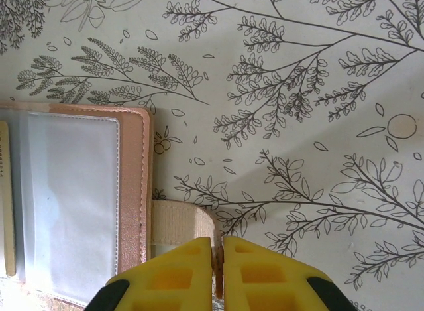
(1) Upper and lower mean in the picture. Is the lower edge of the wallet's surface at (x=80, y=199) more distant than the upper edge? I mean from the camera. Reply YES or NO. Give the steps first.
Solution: Normal (right, down, forward): (-0.31, 0.12, -0.94)
Result: YES
